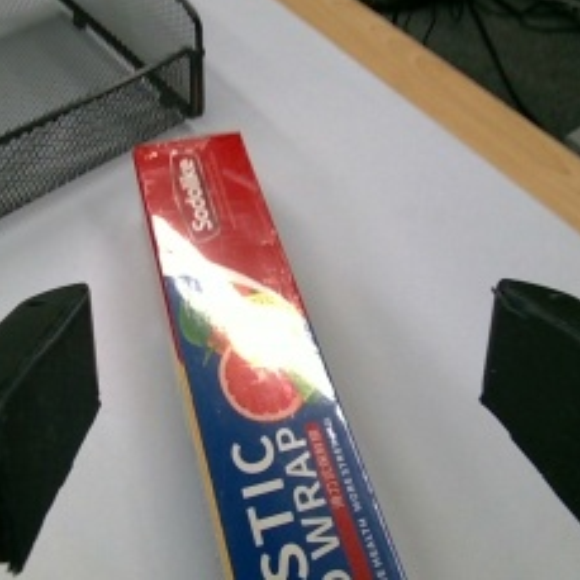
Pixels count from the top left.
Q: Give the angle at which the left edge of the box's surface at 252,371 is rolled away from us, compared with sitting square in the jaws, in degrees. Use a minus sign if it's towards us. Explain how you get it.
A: Normal (right, down, forward): (0.12, -0.51, -0.85)
Line between the fingertips: (1.00, 0.00, 0.09)
Result: -3
